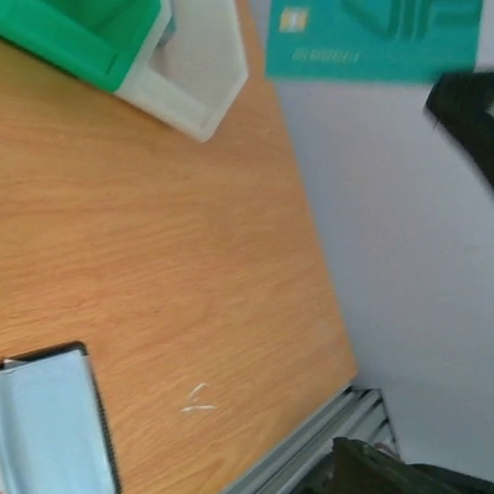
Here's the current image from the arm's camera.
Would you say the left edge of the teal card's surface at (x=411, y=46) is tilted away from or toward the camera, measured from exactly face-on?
Toward.

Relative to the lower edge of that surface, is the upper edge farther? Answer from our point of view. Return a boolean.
True

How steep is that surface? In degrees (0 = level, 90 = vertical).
52°.

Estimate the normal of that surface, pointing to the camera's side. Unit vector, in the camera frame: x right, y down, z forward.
[0.19, -0.07, -0.98]

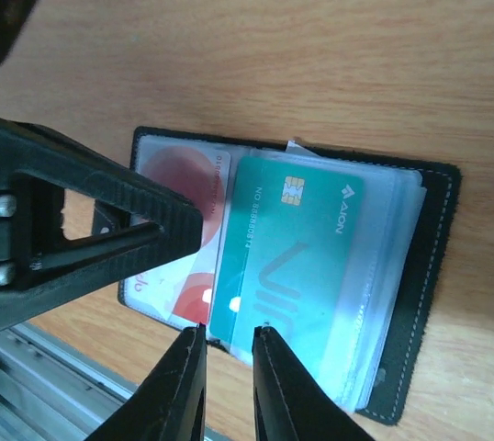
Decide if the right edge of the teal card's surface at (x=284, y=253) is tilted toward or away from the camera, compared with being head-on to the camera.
Toward.

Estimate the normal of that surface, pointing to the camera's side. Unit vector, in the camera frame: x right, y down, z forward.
[-0.48, 0.06, -0.88]

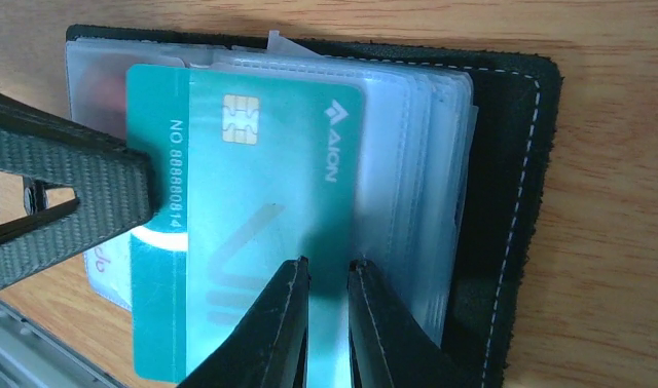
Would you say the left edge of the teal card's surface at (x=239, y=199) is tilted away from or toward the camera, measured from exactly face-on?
Away.

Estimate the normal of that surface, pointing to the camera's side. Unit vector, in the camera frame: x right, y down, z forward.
[-0.26, 0.30, -0.92]

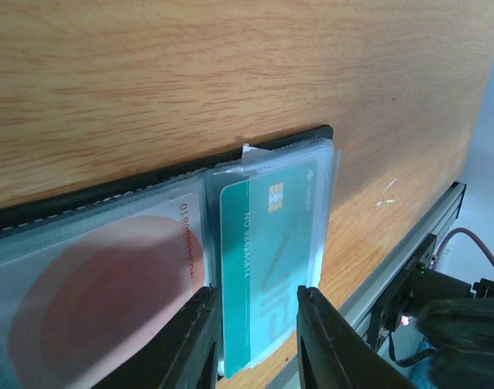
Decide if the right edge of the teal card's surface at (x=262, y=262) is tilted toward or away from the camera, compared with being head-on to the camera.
Away.

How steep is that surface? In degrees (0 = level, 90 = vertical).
1°.

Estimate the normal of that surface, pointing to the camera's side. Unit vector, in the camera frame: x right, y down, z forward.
[0.71, 0.26, -0.65]

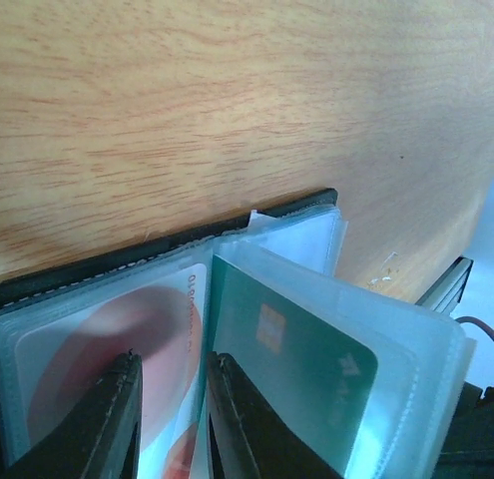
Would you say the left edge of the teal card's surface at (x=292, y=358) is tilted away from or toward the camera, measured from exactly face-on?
Away.

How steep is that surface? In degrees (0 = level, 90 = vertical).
77°.

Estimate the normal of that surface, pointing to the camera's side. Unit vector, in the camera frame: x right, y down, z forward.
[-0.74, 0.06, -0.67]

